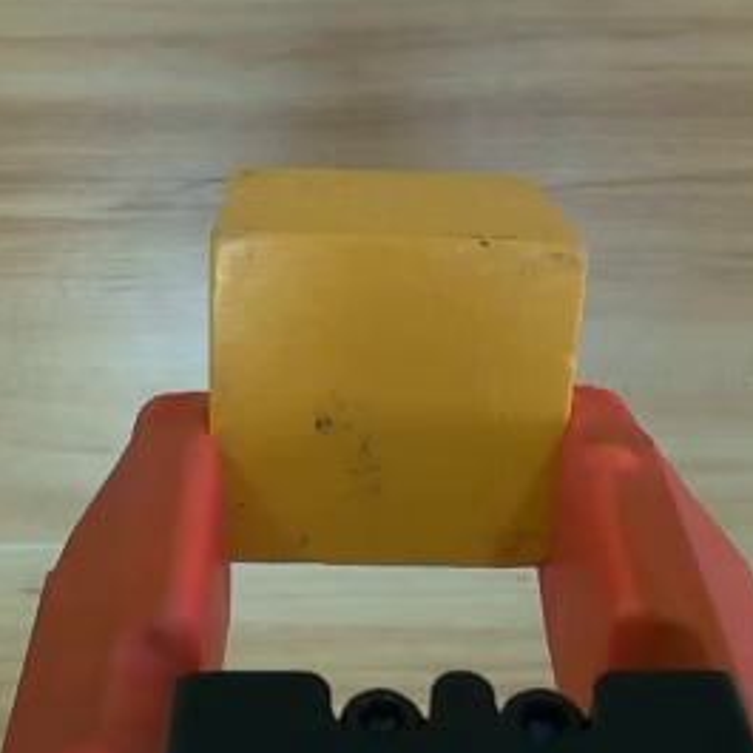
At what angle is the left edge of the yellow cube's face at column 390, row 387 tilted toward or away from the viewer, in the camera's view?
2 degrees toward
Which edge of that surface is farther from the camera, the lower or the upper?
lower
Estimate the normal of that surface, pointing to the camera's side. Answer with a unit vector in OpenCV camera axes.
x=0.02, y=0.37, z=-0.93
